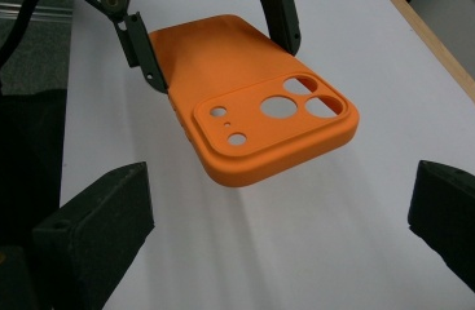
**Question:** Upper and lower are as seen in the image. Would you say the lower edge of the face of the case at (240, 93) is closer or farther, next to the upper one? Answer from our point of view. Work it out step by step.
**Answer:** Normal (right, down, forward): [-0.10, -0.69, -0.72]
Result: Closer.

